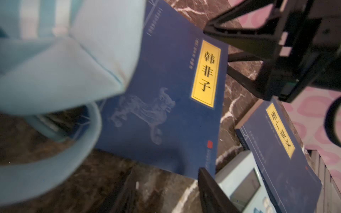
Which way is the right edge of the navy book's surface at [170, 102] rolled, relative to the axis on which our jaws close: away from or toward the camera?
away

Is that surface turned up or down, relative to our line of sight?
up

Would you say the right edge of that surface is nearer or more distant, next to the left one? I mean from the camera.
more distant

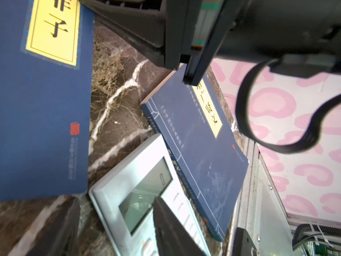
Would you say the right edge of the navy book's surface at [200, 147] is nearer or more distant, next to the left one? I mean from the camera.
more distant

